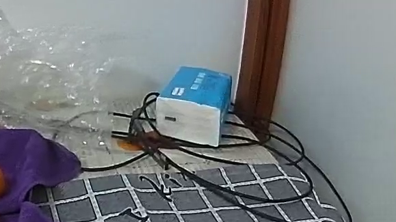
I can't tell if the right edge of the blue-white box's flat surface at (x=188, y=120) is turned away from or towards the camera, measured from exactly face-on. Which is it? towards
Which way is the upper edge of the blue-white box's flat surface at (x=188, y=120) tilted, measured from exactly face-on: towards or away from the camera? towards
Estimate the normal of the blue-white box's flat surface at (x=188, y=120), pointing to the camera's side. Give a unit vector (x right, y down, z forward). [-0.17, 0.32, -0.93]
